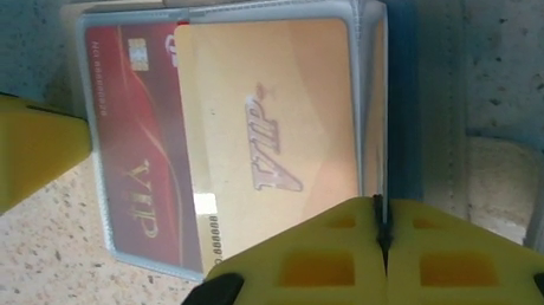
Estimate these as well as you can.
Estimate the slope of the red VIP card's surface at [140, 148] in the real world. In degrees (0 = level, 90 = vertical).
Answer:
1°
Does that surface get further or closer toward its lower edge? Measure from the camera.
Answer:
Further
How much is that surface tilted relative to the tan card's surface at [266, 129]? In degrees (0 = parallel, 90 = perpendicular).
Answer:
2°
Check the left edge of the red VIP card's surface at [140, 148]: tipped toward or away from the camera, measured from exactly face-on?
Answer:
Away
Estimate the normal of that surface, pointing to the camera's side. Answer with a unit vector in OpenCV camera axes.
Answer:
x=-0.61, y=0.30, z=-0.74
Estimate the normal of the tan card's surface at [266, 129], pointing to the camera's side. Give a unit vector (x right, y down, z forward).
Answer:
x=-0.58, y=0.30, z=-0.76
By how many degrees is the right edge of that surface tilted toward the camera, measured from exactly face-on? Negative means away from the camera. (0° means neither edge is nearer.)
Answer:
38
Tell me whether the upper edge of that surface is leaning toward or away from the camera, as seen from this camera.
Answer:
Toward
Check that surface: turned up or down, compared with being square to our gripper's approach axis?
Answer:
Up
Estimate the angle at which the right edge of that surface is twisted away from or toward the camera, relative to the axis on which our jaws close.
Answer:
22° toward
